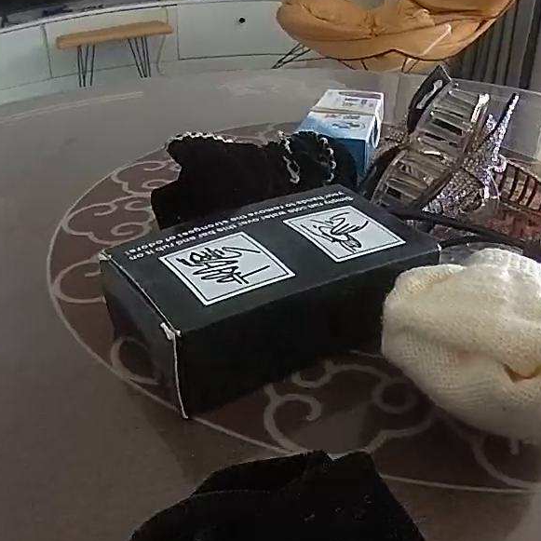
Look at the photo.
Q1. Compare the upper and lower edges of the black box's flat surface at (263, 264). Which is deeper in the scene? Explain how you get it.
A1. Normal (right, down, forward): [0.06, -0.83, -0.56]
Result: Upper

